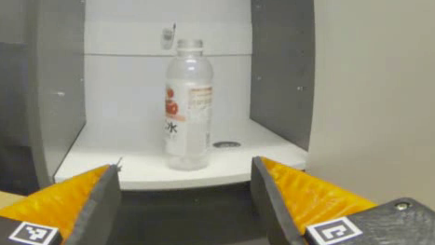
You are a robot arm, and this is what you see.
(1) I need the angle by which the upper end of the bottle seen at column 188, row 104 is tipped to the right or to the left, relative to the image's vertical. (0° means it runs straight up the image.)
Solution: 4 degrees right
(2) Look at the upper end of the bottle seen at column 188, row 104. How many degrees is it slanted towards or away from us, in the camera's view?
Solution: 15 degrees towards
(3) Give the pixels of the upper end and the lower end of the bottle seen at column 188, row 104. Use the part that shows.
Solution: column 192, row 39 and column 183, row 169
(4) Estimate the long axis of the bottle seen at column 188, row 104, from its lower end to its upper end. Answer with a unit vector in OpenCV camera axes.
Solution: (0.06, -0.95, -0.31)
